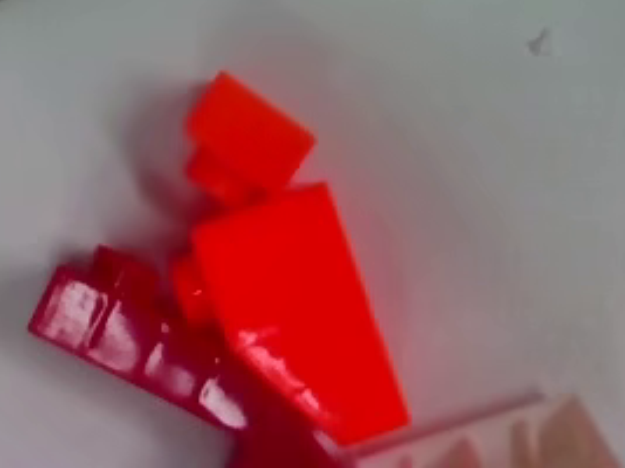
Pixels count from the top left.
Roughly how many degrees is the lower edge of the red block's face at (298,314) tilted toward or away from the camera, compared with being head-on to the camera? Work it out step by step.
Normal (right, down, forward): (0.16, 0.07, -0.98)
Result: away by 7°

